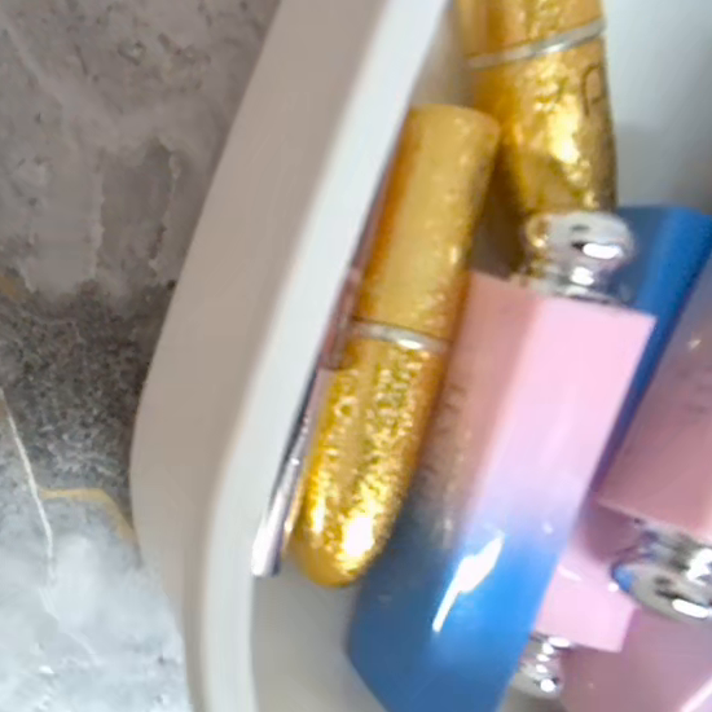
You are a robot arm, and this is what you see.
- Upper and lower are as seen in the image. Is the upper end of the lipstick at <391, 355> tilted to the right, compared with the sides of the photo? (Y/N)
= Y
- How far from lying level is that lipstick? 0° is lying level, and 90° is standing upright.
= 1°
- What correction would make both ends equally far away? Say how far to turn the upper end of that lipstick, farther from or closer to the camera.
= 0°
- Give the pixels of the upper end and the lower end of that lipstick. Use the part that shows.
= <464, 107> and <324, 585>
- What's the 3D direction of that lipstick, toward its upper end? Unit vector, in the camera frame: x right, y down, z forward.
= (0.27, -0.96, -0.01)
